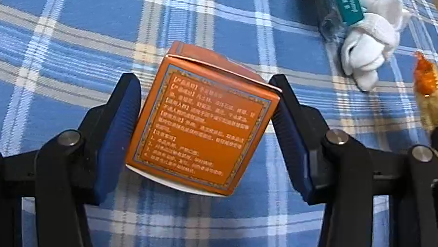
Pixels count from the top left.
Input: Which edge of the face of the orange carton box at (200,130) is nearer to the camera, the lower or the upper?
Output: the upper edge
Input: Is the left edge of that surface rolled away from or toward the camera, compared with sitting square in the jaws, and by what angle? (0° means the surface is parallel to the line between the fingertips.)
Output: toward the camera by 2 deg
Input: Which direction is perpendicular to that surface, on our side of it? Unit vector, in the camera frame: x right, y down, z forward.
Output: (0.09, 0.34, -0.94)
